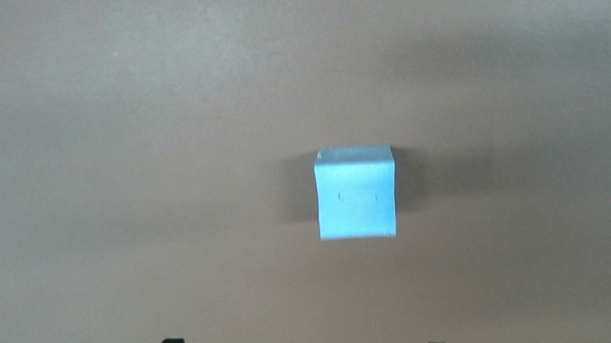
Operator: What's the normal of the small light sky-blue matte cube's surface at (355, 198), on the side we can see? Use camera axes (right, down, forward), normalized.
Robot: x=-0.11, y=0.26, z=-0.96
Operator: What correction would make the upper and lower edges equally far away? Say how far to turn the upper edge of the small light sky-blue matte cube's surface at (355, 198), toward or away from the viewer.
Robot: Turn it 19 degrees away from the viewer.
